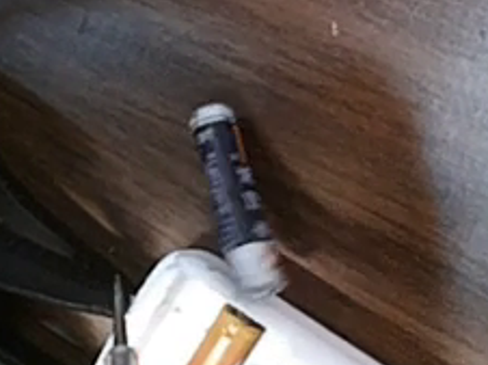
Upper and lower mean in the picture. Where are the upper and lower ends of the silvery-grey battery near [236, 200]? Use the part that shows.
[207, 104] and [264, 296]
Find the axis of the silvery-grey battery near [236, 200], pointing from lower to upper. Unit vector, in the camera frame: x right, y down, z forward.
(-0.28, -0.92, 0.29)
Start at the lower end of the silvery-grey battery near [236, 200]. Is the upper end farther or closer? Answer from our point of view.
Farther.
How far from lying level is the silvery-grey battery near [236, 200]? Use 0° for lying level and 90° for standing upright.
15°.
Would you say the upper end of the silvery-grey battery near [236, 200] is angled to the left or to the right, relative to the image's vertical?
Left.
